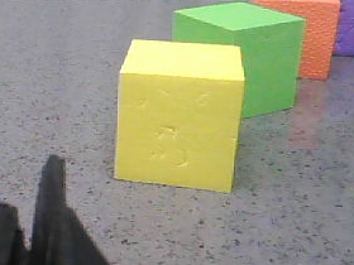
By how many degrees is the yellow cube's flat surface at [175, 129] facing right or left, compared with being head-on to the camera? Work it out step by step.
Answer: Normal (right, down, forward): x=-0.06, y=0.41, z=-0.91
Result: Left by 4°
